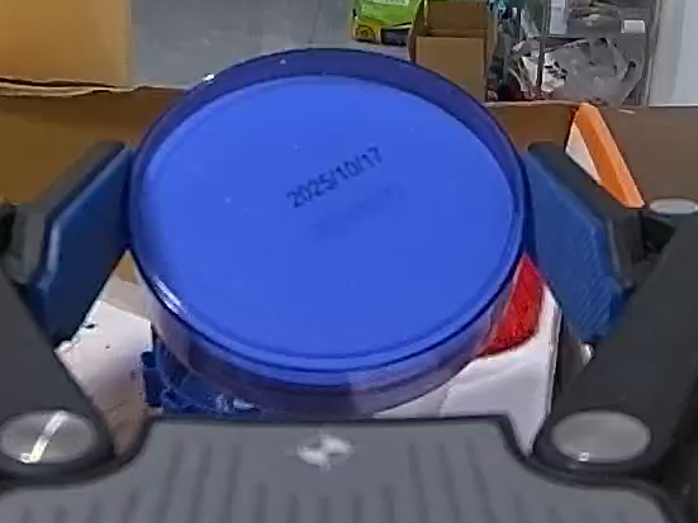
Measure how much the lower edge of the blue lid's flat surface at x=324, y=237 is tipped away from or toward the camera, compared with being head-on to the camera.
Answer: Toward the camera by 32 degrees
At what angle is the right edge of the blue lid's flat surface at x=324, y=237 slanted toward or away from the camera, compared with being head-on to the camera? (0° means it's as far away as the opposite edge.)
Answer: Away from the camera by 3 degrees
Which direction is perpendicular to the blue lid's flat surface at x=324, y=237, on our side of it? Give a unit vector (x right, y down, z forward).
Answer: x=0.06, y=-0.51, z=-0.86
